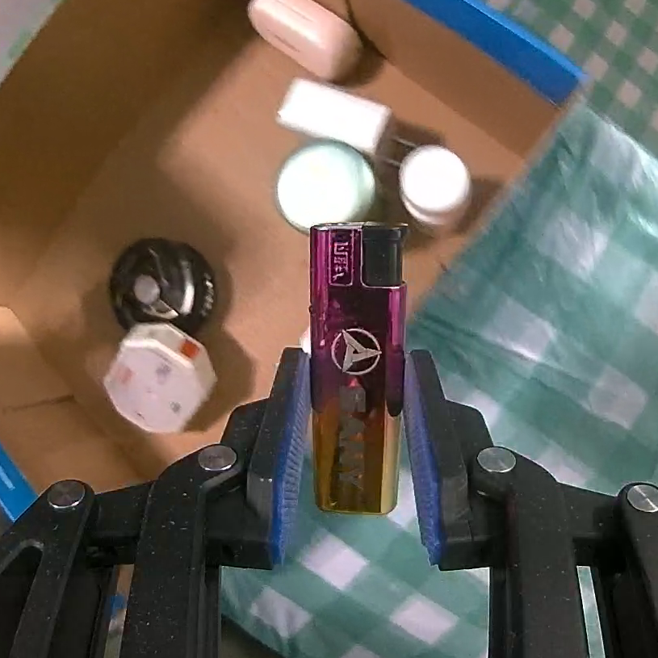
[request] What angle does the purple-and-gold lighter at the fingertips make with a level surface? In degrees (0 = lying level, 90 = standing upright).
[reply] 5 deg
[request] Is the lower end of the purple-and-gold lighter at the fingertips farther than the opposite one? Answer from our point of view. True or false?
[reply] True
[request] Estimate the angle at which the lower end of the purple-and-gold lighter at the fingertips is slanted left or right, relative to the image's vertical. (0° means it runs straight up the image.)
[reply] Left by 1 deg
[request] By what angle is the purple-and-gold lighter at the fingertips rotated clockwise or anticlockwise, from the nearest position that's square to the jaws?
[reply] Clockwise by 1 deg
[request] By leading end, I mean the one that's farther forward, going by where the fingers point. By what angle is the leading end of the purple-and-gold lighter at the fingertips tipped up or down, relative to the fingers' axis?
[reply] Up by 73 deg
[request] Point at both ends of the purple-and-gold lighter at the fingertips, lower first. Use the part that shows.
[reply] (355, 513) and (362, 223)
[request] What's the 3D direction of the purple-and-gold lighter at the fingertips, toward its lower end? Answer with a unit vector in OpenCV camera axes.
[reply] x=-0.02, y=0.99, z=0.14
